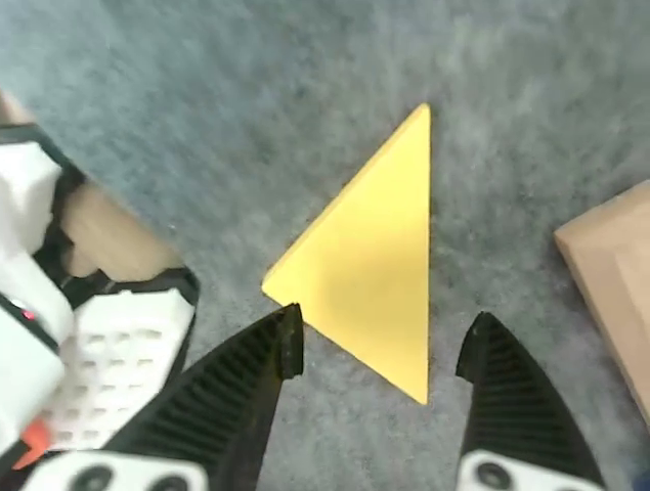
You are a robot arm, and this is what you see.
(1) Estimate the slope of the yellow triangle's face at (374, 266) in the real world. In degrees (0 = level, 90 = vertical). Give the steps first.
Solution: Normal (right, down, forward): [0.00, 0.45, -0.89]
Up: [0.01, 0.47, -0.88]
Result: 1°
